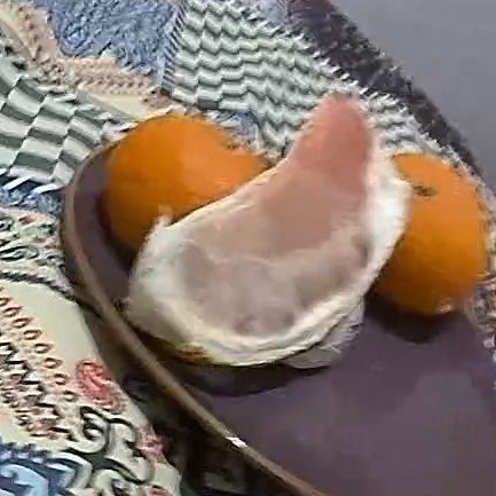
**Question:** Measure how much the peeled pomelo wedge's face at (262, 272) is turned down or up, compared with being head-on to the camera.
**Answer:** up by 4 degrees

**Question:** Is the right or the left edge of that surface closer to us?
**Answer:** left

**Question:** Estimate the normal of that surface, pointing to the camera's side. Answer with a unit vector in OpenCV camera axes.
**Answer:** x=0.58, y=-0.09, z=-0.81

